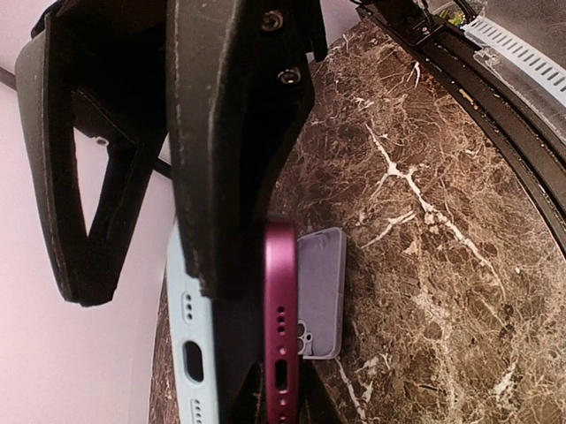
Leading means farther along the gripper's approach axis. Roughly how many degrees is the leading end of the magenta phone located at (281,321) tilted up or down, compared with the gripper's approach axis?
Up by 61 deg
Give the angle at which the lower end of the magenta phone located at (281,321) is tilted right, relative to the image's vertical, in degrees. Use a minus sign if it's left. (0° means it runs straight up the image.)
0
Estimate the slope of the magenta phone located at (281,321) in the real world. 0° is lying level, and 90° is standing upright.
22 deg
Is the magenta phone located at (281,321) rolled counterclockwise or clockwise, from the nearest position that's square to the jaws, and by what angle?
Clockwise by 1 deg
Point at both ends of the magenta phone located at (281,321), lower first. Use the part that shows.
(282,423) and (280,218)
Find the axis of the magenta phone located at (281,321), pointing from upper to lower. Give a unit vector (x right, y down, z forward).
(0.01, 1.00, -0.09)
